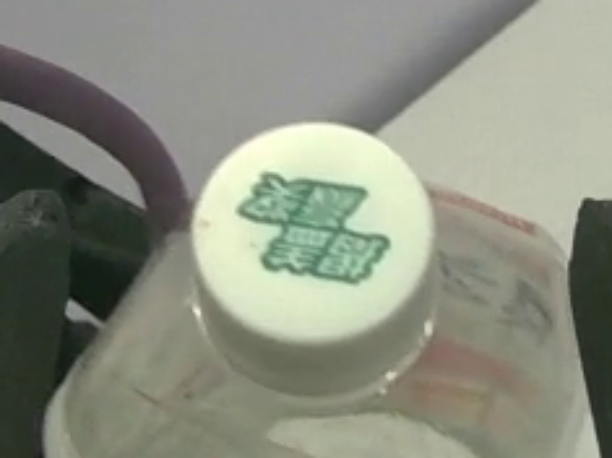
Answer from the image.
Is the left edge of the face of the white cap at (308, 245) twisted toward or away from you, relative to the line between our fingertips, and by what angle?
0 deg
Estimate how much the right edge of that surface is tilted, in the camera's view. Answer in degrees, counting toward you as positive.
1
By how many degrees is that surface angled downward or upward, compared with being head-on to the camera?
upward by 18 deg
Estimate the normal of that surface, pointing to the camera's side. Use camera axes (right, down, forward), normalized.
[-0.01, -0.32, -0.95]
